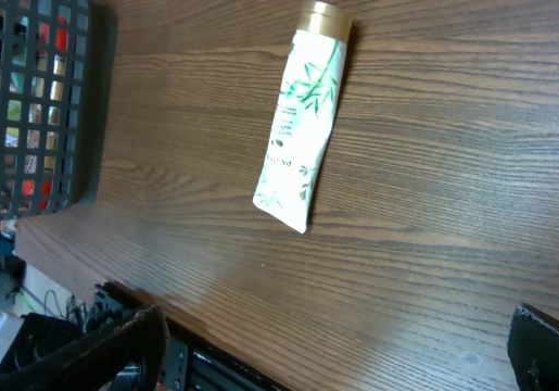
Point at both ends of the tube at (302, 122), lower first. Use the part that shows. (279, 228) and (329, 4)
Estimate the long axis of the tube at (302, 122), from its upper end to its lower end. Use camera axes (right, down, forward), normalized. x=-0.19, y=0.92, z=0.35
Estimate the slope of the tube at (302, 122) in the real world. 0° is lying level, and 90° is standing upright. 8 degrees.
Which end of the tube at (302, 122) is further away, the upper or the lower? Lower.
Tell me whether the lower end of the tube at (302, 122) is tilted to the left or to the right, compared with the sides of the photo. Left.
